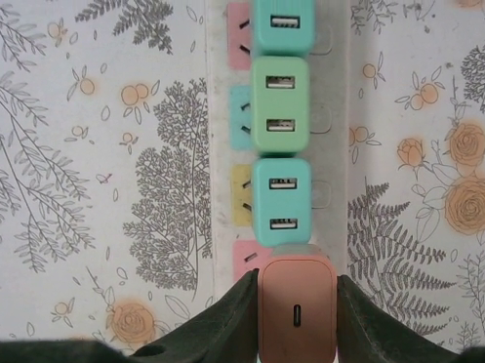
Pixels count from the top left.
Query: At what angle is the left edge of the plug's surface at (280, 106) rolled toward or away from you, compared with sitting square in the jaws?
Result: Toward me by 6°
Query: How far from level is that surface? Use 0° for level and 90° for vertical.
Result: 0°
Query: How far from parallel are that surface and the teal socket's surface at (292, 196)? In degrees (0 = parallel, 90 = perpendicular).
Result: 3°
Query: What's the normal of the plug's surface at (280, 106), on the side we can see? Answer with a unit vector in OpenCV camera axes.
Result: [-0.04, 0.01, -1.00]
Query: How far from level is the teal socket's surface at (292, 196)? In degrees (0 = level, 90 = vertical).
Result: 3°
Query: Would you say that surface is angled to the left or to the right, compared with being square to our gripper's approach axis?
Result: To the right
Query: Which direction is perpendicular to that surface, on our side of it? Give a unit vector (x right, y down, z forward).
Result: [-0.01, -0.02, -1.00]
